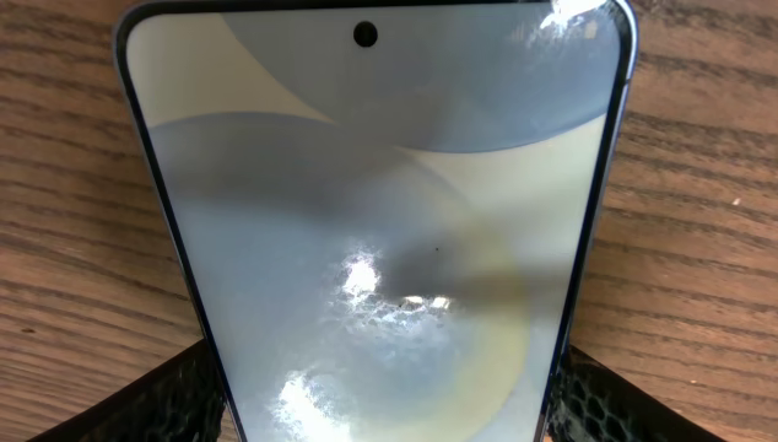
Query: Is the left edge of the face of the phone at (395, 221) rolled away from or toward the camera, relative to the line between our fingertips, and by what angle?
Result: 1° away from the camera
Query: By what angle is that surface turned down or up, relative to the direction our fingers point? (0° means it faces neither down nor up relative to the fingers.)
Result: 1° down
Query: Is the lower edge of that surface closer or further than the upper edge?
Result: Further
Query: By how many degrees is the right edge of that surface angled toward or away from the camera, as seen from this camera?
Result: 2° toward the camera
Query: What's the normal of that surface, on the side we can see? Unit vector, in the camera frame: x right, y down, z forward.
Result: x=-0.04, y=0.45, z=-0.89
